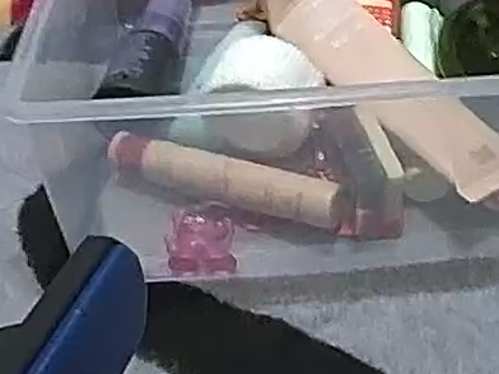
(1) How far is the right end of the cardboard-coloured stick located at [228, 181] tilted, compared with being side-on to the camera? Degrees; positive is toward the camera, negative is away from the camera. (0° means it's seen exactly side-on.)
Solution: -16
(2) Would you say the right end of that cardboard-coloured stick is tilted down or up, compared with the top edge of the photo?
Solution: down
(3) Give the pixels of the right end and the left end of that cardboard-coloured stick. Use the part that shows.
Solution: [349, 212] and [109, 147]
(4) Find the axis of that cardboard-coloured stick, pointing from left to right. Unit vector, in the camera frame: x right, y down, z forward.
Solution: [0.93, 0.24, 0.29]
